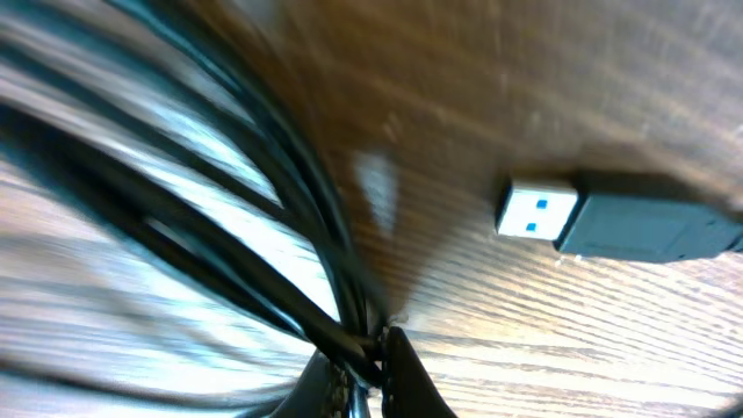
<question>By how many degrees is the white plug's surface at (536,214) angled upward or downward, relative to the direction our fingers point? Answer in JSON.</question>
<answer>{"direction": "down", "degrees": 15}</answer>
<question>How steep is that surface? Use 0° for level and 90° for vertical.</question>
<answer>4 degrees.</answer>
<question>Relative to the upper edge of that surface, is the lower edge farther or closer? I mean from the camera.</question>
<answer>Farther.</answer>
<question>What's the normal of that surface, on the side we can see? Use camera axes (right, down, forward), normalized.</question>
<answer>(-0.08, 0.66, -0.75)</answer>
